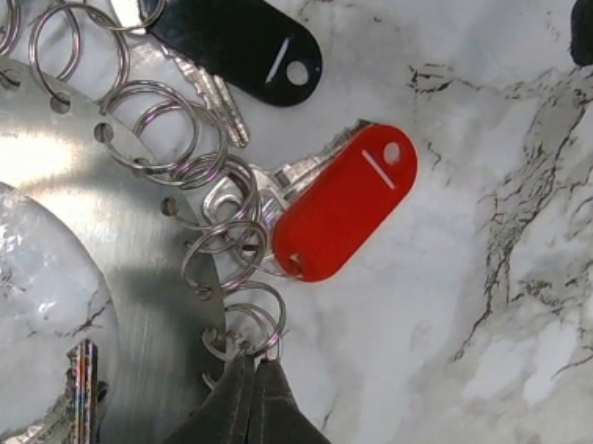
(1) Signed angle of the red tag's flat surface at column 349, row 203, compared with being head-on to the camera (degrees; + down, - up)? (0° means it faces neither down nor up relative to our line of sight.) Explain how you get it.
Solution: Normal (right, down, forward): (0.27, 0.01, -0.96)
Result: -1
